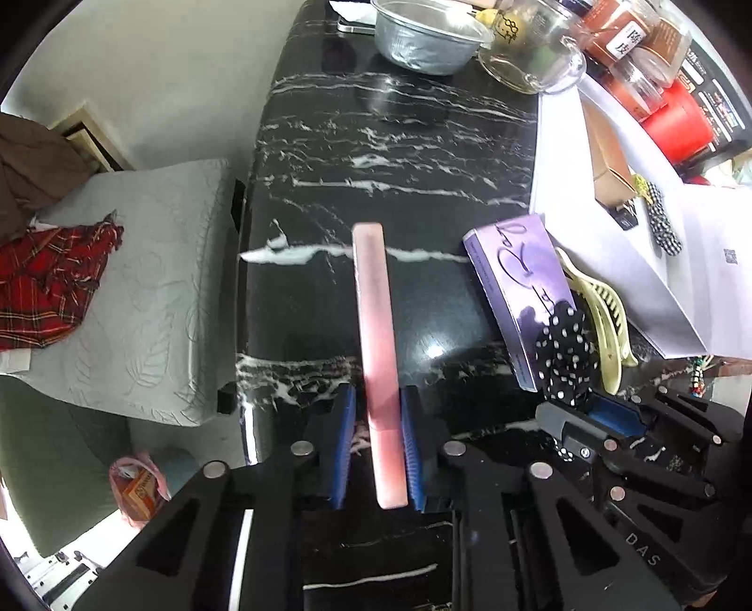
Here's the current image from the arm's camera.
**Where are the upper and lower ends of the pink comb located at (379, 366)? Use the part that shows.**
(366, 222) and (393, 508)

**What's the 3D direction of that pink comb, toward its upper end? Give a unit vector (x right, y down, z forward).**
x=-0.09, y=-0.98, z=0.20

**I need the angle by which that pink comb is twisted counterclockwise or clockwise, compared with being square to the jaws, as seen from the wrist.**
Counterclockwise by 6 degrees.

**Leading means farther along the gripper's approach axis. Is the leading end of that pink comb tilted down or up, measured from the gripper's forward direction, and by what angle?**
Up by 66 degrees.

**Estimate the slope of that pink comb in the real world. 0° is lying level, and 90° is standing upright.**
2 degrees.

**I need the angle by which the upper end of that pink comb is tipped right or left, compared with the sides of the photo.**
Left by 5 degrees.

